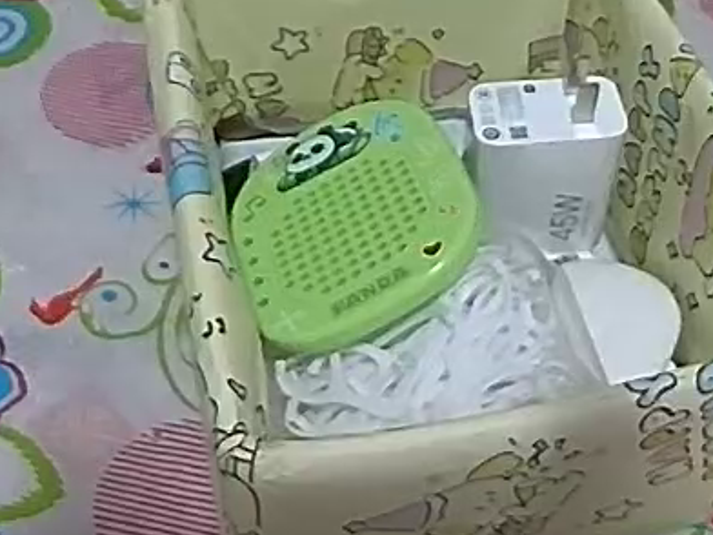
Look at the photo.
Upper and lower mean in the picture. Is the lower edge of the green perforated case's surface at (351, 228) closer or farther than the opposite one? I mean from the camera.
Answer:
closer
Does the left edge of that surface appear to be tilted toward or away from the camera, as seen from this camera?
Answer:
away
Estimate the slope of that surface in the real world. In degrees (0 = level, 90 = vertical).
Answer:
29 degrees
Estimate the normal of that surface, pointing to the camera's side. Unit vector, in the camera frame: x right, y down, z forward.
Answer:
x=-0.46, y=-0.59, z=-0.66
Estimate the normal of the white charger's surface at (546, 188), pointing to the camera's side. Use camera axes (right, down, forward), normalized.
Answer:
x=0.02, y=0.79, z=-0.61
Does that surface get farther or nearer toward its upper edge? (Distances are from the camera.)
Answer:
nearer
